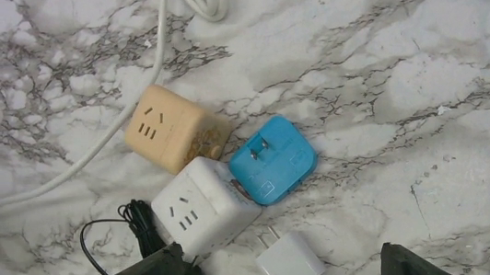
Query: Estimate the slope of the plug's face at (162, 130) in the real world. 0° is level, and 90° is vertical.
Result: 0°.
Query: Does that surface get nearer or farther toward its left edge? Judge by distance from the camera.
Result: Farther.
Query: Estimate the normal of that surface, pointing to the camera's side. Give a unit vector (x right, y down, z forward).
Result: (-0.40, -0.19, -0.90)
